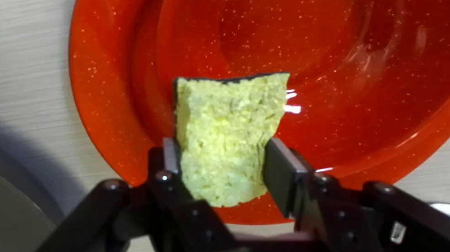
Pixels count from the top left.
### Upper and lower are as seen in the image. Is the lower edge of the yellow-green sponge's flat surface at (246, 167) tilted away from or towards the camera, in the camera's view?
away

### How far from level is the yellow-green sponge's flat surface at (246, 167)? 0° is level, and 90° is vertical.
14°

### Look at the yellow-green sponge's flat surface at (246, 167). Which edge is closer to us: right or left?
left

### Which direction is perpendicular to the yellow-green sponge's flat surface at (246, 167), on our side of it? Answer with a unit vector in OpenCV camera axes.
[0.29, 0.33, -0.90]

